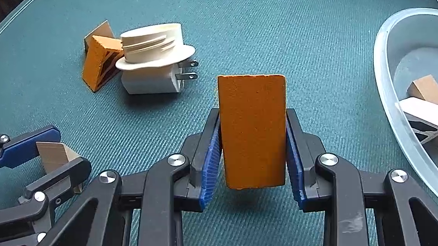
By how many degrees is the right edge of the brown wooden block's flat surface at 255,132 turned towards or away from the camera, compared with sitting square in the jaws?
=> Away from the camera by 3°.
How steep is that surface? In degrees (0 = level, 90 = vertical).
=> 44°.
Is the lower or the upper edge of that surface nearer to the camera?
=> The upper edge.
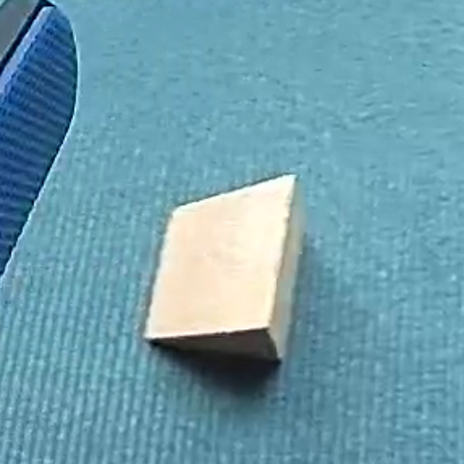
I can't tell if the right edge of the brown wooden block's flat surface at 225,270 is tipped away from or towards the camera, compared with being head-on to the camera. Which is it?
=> Towards the camera.
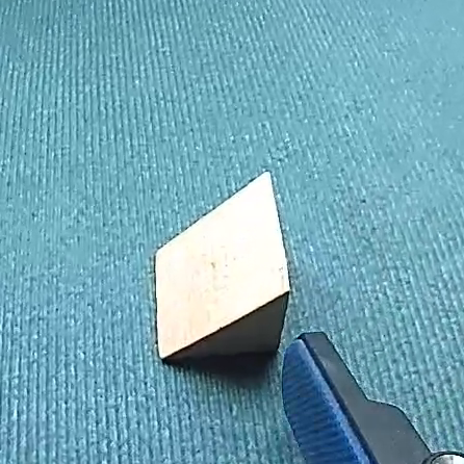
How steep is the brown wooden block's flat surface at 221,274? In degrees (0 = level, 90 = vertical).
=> 38°.
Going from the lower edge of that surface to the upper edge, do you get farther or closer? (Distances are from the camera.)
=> Farther.
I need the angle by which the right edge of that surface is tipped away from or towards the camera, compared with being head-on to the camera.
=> Towards the camera by 43°.
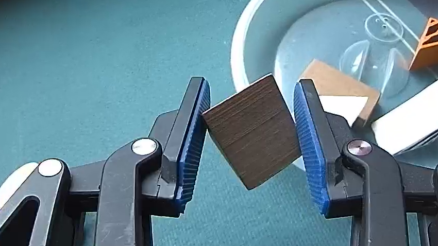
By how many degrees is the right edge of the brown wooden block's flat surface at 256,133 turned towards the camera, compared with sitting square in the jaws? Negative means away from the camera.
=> -19
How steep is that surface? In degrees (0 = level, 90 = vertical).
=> 48°.
